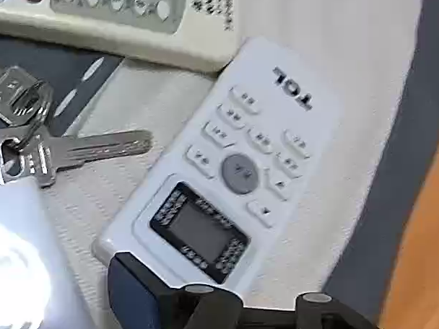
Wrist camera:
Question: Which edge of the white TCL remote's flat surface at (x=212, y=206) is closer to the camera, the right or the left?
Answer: Left.

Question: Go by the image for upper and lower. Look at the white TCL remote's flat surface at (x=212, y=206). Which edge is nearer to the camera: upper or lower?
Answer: Lower.

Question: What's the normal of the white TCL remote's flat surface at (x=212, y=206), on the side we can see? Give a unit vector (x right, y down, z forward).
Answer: (0.41, -0.38, -0.83)

